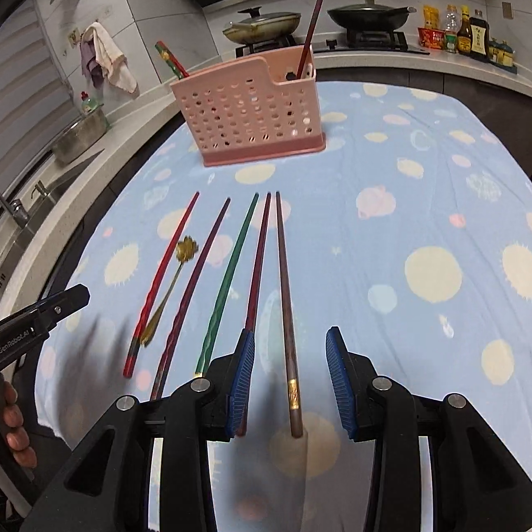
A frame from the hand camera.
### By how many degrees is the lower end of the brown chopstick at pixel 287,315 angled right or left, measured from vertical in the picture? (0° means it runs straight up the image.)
Right by 5 deg

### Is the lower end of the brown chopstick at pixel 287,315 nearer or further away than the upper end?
Nearer

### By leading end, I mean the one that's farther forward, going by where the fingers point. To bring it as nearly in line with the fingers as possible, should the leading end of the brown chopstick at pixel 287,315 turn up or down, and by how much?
Turn it down by 41 deg

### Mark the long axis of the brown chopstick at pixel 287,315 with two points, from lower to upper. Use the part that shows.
297,438 and 277,192

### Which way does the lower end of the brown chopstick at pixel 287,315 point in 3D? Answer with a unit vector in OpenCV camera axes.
[0.02, 0.80, -0.59]

